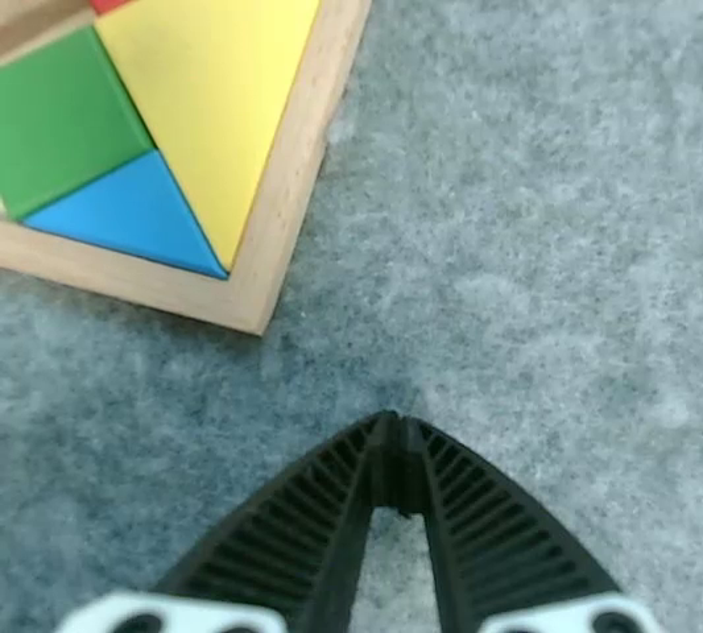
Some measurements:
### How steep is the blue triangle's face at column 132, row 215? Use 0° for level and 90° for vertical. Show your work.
Normal (right, down, forward): (-0.12, -0.15, -0.98)
Up: (-0.12, -0.16, -0.98)
Result: 1 degree.

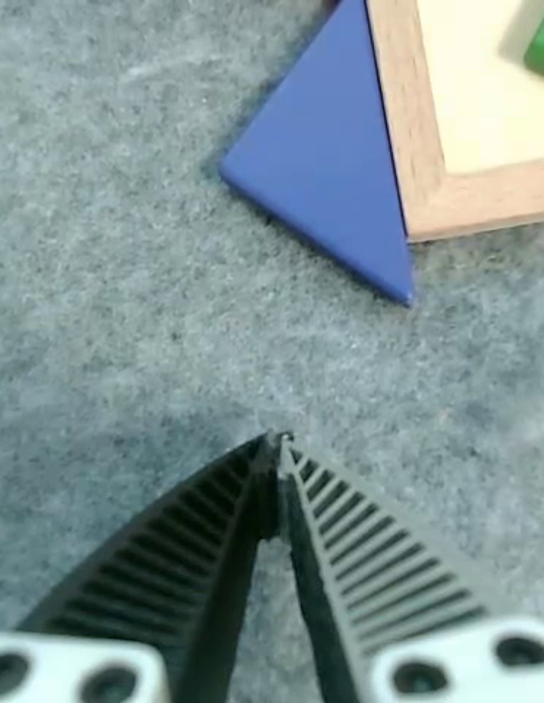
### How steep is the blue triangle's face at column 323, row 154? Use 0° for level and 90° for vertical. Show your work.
Normal (right, down, forward): (-0.13, -0.09, -0.99)
Up: (-0.15, -0.08, -0.98)
Result: 1 degree.

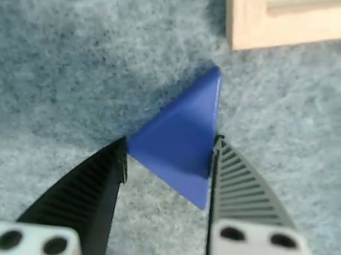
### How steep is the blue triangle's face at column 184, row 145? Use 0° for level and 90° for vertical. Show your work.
Normal (right, down, forward): (-0.01, 0.55, -0.84)
Up: (0.05, 0.58, -0.81)
Result: 4 degrees.

